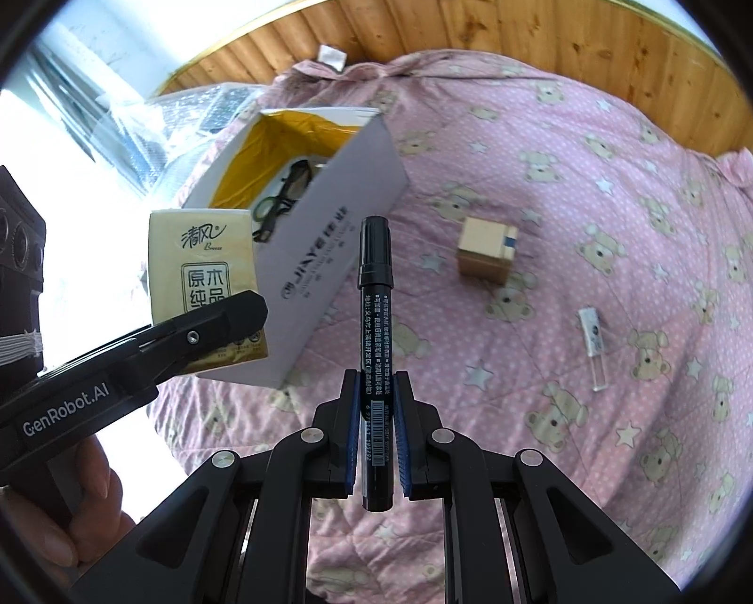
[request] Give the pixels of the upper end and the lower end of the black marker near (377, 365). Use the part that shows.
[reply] (374, 216) and (378, 512)
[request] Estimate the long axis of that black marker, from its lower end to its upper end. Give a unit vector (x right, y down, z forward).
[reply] (-0.01, -0.95, 0.30)
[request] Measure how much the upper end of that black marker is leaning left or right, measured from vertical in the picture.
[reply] Left by 1 degree.
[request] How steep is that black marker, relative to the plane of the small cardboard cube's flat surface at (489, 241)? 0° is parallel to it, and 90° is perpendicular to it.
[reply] 3 degrees.
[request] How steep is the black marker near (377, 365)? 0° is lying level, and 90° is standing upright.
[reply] 3 degrees.
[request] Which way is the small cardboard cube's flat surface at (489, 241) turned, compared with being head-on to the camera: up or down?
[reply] Up.
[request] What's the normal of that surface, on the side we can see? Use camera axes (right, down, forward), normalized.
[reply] (-0.30, -0.33, -0.89)
